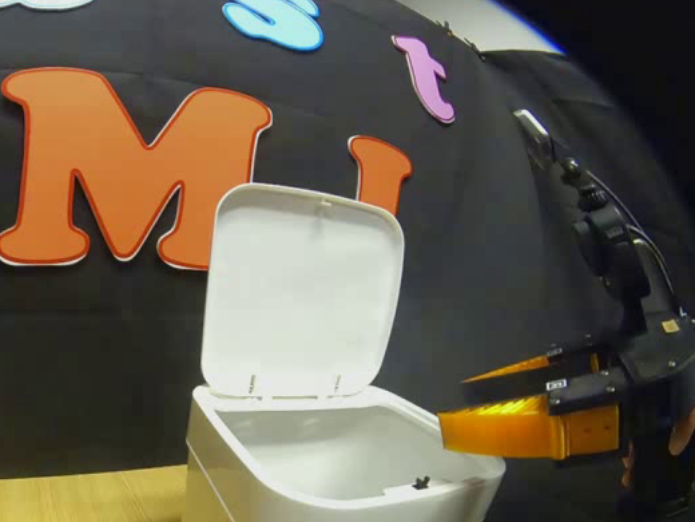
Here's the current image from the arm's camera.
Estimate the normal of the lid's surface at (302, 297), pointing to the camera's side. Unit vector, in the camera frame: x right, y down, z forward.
(0.60, 0.09, -0.80)

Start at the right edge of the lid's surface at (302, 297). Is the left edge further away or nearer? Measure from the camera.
Nearer.

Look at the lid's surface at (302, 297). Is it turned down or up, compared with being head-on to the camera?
Down.

